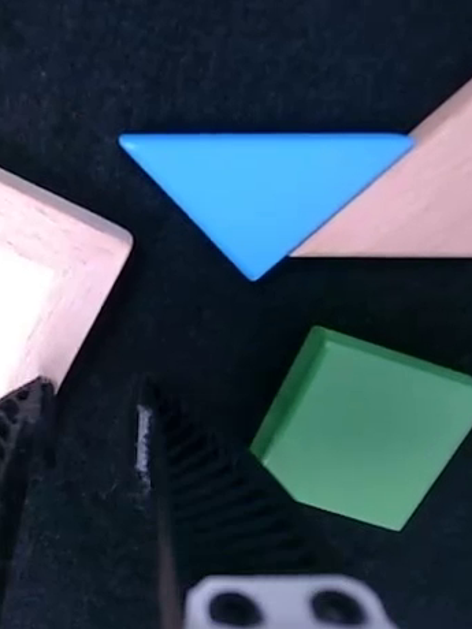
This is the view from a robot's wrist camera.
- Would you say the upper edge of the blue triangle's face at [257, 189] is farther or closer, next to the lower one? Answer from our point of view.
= Closer.
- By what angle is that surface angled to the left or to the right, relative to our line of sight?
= Right by 10°.
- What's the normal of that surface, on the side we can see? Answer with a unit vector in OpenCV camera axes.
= [0.14, 0.39, -0.91]
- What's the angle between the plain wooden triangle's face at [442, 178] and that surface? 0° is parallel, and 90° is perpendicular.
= 2°.
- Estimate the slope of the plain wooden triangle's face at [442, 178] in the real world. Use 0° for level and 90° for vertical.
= 1°.
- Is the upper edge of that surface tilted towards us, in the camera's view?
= Yes.
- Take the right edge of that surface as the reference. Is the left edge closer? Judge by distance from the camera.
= Yes.
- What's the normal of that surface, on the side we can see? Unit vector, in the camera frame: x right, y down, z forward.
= [0.17, 0.41, -0.90]
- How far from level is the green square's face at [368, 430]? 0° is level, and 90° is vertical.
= 1°.
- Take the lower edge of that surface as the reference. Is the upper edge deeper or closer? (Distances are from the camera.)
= Closer.
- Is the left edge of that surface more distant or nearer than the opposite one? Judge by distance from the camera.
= Nearer.
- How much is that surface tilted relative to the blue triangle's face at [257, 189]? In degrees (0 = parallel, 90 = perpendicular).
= 2°.
